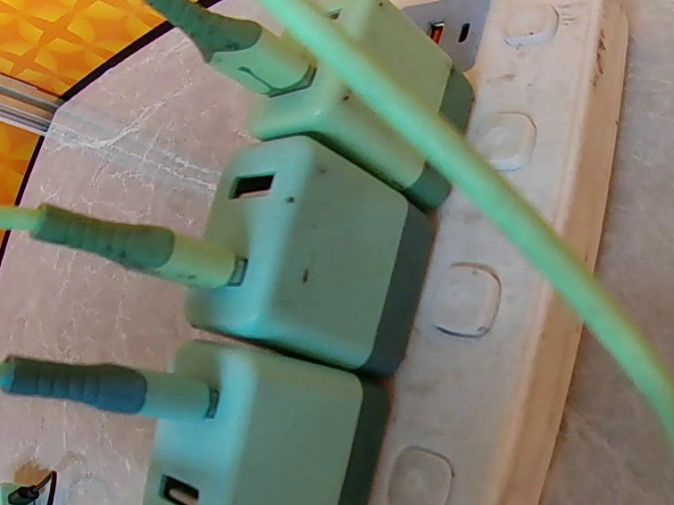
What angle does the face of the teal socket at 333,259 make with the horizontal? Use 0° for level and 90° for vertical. 84 degrees
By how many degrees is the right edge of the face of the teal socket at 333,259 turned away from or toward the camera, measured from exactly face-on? Away from the camera by 42 degrees
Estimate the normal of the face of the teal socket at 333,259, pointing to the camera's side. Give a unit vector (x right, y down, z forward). [0.67, -0.02, -0.74]
